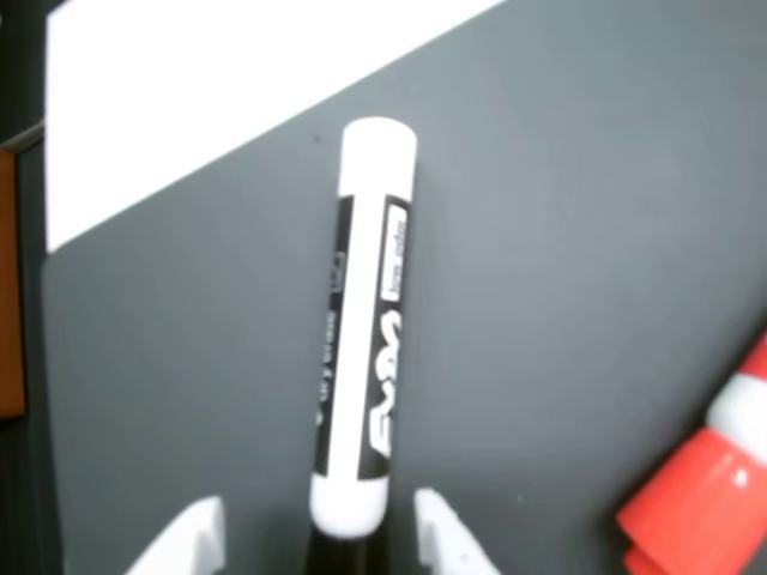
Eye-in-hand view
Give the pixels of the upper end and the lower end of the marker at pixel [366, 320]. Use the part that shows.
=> [387, 118] and [342, 538]
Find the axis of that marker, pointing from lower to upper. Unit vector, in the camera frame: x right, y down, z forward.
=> [0.10, -0.99, 0.11]
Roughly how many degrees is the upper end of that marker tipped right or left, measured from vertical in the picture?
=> 6° right
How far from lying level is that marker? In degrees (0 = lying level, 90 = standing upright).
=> 1°
